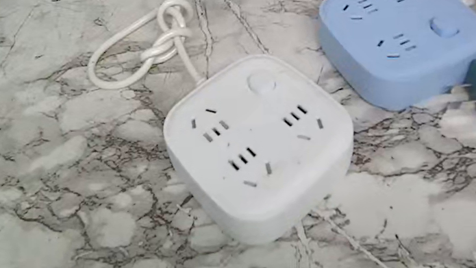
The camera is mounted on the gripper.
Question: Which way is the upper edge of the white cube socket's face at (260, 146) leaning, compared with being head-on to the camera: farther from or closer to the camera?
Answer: farther

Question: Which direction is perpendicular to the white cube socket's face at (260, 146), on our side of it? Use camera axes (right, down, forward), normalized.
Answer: [-0.08, -0.58, -0.81]

